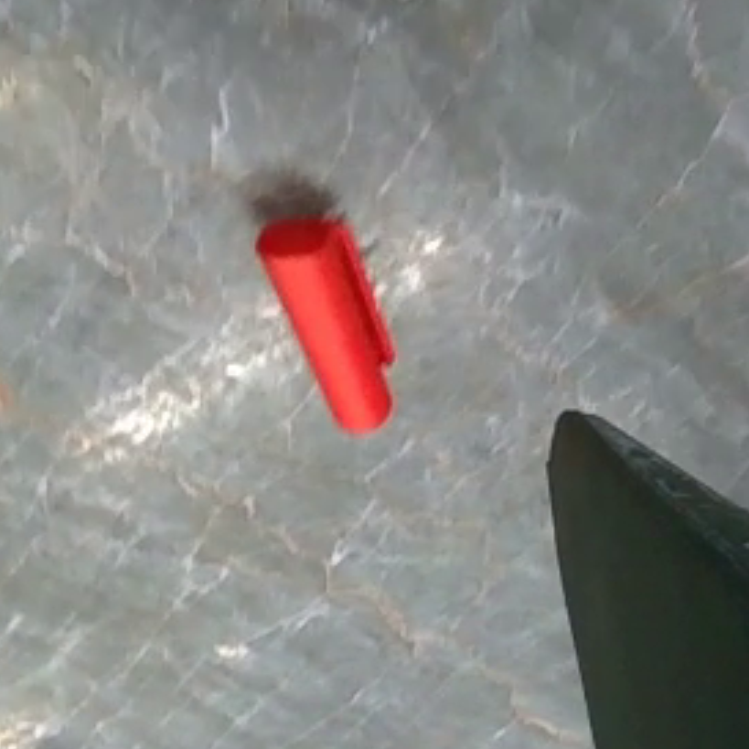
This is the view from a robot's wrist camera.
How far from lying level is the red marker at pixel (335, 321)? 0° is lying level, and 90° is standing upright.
2°.

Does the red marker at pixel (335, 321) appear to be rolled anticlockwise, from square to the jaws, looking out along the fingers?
Yes.

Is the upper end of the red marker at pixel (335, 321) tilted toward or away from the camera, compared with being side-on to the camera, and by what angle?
38° toward the camera.

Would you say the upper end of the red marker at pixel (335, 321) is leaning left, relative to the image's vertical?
Yes.

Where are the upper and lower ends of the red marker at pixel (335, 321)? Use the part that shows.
(299, 214) and (371, 430)

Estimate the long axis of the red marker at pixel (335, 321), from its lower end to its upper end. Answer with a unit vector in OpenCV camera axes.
(-0.23, -0.73, -0.65)

